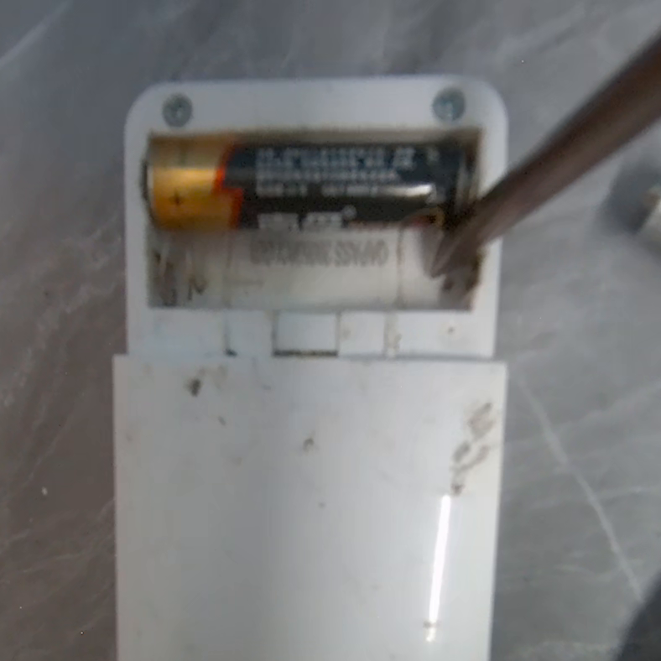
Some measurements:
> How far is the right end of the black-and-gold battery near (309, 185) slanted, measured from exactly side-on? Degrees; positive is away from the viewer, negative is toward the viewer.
-4
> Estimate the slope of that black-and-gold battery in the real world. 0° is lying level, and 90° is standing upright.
17 degrees
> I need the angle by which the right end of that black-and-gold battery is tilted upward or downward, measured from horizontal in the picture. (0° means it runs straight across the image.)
Up by 1 degree
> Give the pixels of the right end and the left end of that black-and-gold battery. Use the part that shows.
(473, 183) and (146, 188)
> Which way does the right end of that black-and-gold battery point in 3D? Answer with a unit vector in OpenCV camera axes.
(1.00, 0.01, -0.02)
